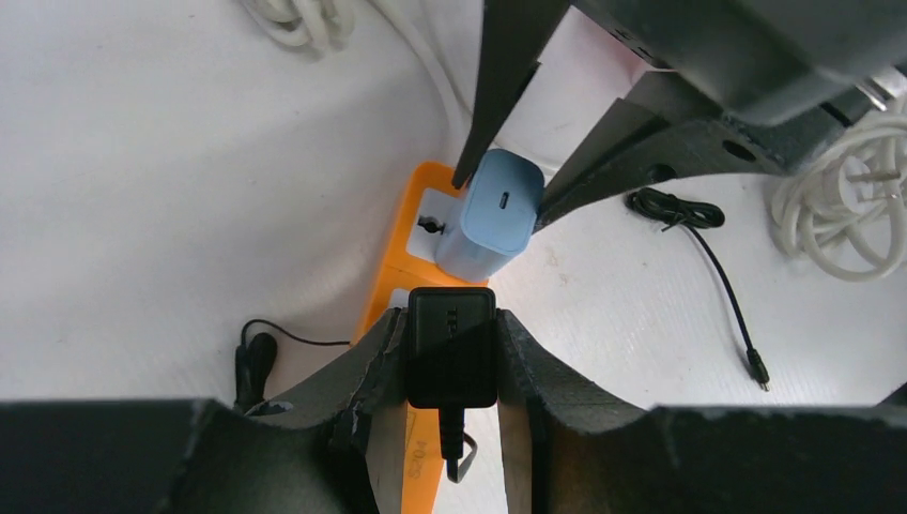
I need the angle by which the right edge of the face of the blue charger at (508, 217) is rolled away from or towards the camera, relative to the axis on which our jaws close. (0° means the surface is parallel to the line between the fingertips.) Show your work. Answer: Normal (right, down, forward): [0.20, -0.23, -0.95]
Line between the fingertips: [1.00, 0.00, -0.02]
Result: Away by 13°
